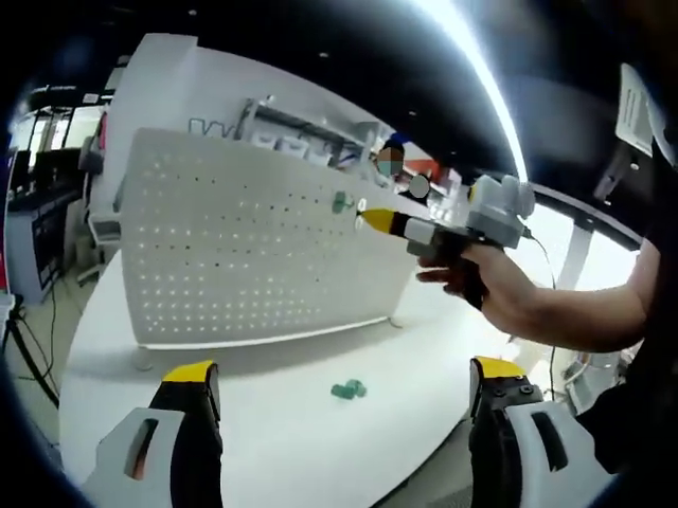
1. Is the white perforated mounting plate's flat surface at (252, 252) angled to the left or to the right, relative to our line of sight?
to the right
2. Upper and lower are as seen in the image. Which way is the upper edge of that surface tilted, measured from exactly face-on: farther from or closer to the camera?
closer to the camera
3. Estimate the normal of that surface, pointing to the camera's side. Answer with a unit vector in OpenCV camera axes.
[0.58, 0.37, -0.73]
